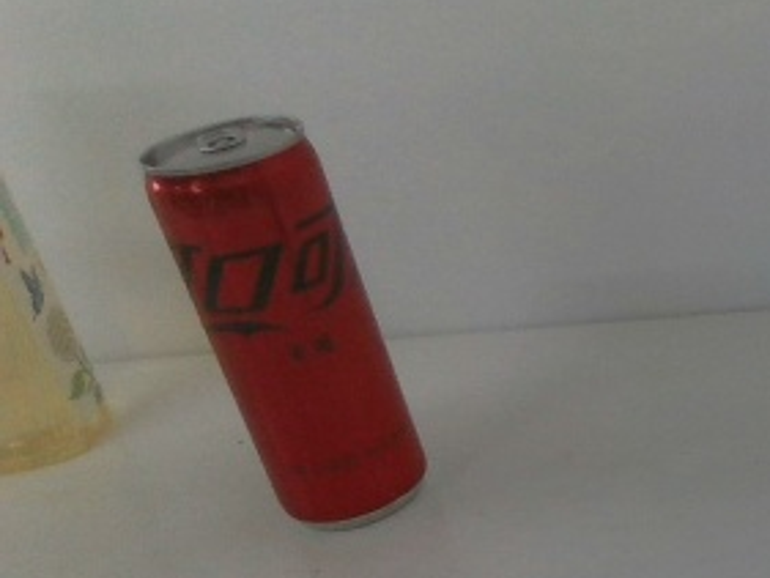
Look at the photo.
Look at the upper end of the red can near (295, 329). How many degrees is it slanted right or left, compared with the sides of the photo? 21° left
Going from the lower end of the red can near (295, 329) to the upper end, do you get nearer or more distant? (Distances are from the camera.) nearer
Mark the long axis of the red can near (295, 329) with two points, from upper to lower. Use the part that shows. (218, 124) and (366, 521)
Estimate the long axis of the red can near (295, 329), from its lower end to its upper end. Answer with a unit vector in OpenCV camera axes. x=-0.26, y=-0.90, z=-0.35
